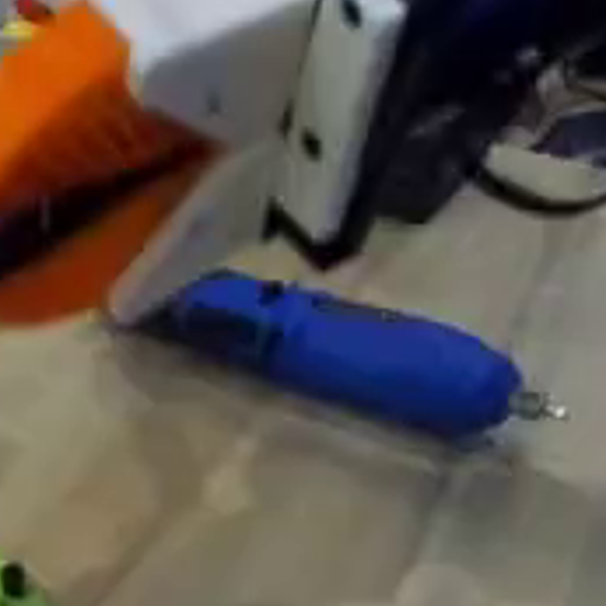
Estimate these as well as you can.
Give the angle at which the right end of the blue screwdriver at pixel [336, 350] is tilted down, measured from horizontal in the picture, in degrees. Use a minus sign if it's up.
17
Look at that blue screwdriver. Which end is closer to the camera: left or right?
The right end.
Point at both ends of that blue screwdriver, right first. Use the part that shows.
[525, 405] and [156, 296]
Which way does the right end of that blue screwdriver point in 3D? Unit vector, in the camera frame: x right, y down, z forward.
[0.91, 0.27, -0.30]
